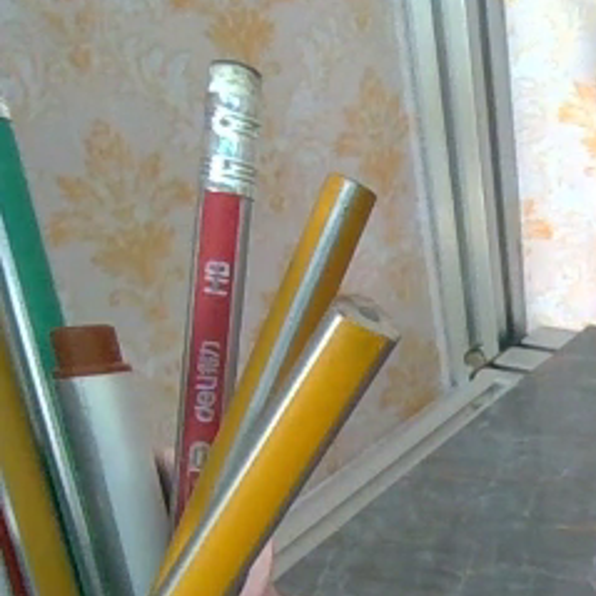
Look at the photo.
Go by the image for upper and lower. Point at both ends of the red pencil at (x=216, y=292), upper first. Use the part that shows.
(x=241, y=63) and (x=192, y=508)
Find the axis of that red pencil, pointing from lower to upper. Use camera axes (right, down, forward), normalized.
[0.15, -0.99, 0.07]
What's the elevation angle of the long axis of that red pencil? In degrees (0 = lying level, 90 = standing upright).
61 degrees
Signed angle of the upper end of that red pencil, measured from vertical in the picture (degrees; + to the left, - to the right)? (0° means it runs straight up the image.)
-6
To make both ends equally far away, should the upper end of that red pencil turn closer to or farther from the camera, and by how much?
turn it closer to the camera by 4 degrees
